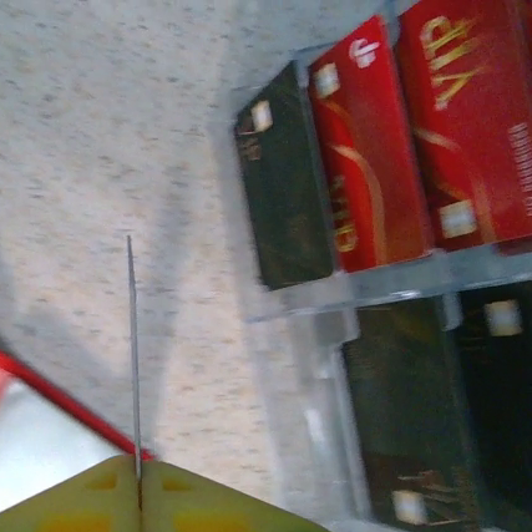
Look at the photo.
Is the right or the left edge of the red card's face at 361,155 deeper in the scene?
The left edge.

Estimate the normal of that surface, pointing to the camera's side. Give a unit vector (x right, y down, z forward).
(-0.71, 0.05, -0.71)

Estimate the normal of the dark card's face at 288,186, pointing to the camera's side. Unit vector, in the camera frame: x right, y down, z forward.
(-0.83, 0.09, -0.55)

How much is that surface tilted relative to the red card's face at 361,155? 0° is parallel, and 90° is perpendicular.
12°.

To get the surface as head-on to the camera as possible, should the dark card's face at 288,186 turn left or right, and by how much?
Turn it right by 54°.

